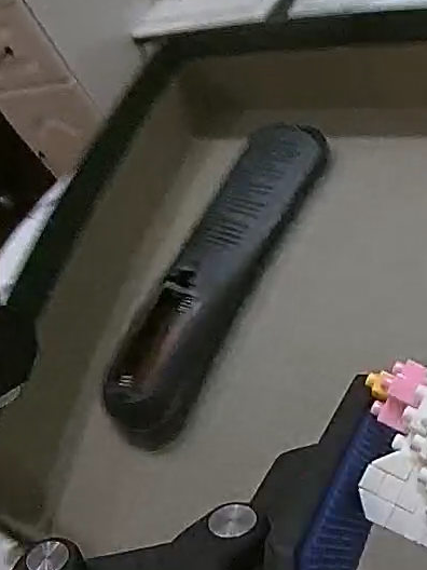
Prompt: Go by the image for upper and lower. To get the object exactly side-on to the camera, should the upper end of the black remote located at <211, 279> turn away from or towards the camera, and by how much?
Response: Turn it 17° towards the camera

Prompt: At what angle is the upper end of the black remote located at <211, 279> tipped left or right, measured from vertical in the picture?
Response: 29° right

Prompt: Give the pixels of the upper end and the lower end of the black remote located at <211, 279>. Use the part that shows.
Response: <306, 123> and <128, 441>

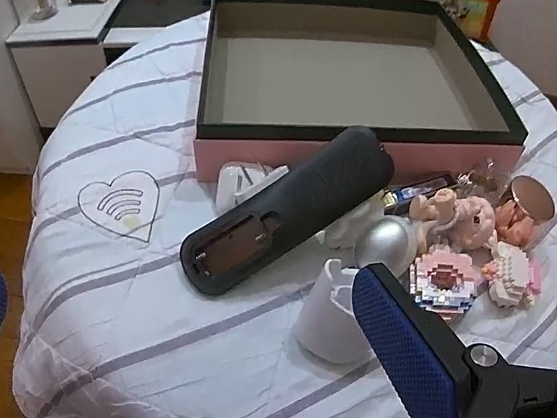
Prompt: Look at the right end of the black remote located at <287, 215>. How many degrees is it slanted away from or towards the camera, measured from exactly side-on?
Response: 2° towards

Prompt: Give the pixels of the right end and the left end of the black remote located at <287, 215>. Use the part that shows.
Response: <382, 145> and <188, 279>

